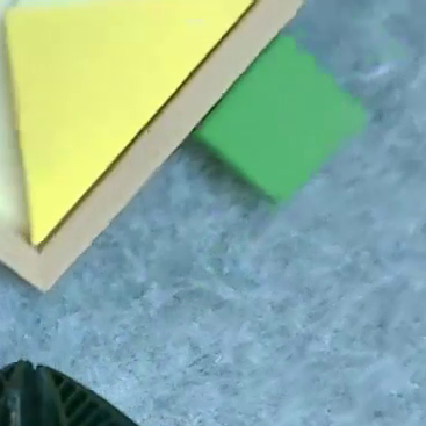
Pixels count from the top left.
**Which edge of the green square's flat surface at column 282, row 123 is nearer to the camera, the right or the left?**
Left.

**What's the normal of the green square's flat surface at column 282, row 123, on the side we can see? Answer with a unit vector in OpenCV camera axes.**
[0.22, 0.17, -0.96]

